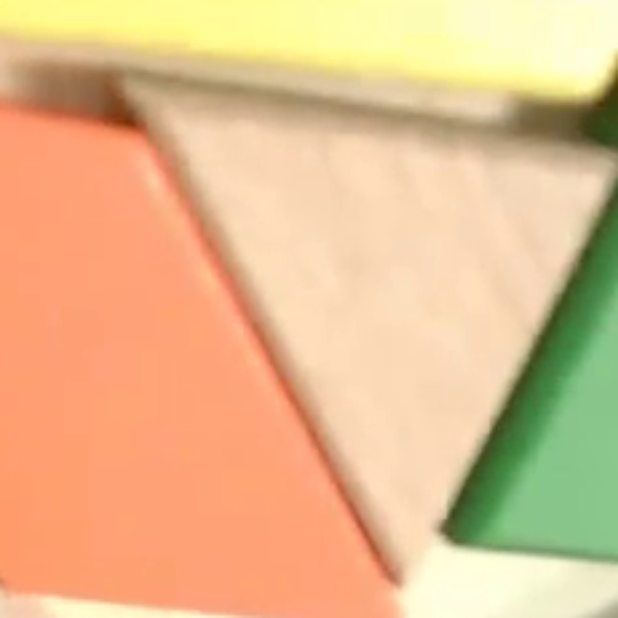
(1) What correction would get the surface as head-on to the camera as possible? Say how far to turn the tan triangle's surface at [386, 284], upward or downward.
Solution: Turn it upward by 23 deg.
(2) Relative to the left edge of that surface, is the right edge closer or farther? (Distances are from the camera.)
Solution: Farther.
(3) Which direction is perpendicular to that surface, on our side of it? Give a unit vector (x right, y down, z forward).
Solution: x=0.35, y=0.37, z=-0.86
